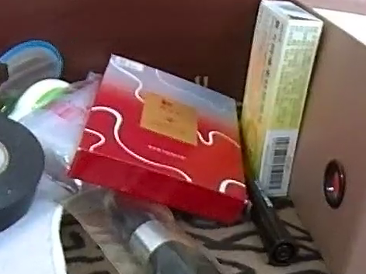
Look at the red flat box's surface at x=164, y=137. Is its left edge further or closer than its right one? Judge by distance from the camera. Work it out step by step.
Normal (right, down, forward): (0.43, -0.79, -0.45)
Result: Closer

